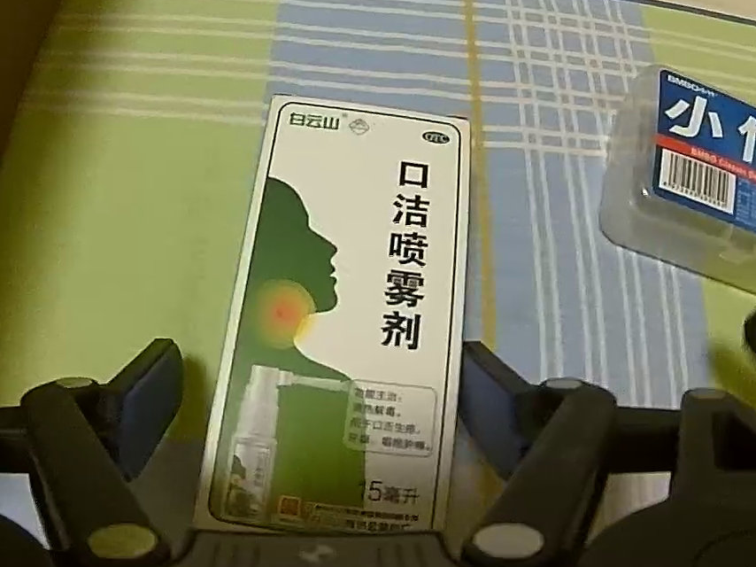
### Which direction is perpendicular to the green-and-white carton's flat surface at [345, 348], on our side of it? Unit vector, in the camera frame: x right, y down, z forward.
x=0.14, y=-0.27, z=-0.95

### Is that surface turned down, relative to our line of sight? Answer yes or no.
No.

